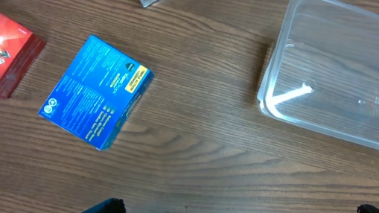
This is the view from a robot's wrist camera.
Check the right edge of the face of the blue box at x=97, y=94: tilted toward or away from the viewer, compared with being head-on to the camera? Toward.
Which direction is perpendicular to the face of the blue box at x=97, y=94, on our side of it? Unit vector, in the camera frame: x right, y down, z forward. [-0.10, -0.08, -0.99]
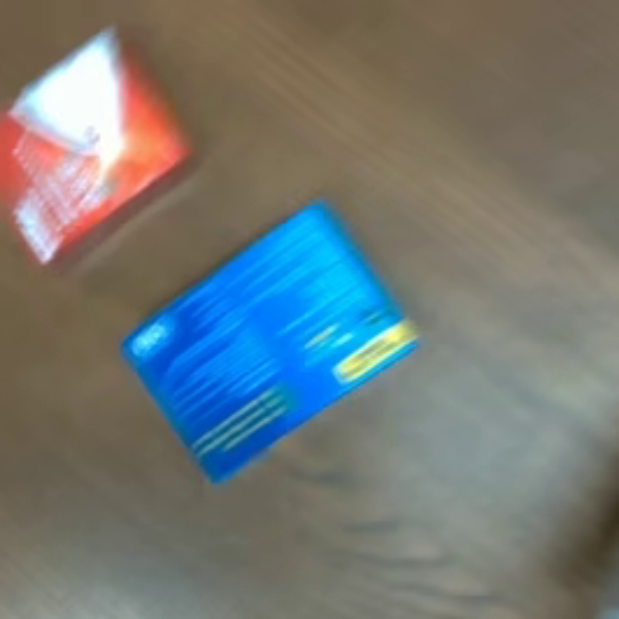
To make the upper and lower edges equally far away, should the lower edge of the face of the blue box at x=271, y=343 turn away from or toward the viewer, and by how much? Turn it away from the viewer by 4 deg.
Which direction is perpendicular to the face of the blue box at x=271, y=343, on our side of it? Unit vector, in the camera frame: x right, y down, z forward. [-0.03, -0.12, -0.99]
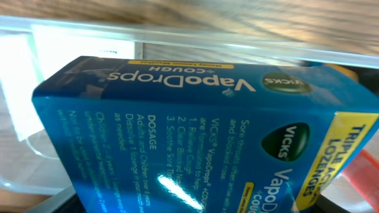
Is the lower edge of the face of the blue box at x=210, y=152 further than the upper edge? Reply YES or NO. YES
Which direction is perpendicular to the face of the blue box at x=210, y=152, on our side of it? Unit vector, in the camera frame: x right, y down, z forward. [-0.04, 0.51, -0.86]
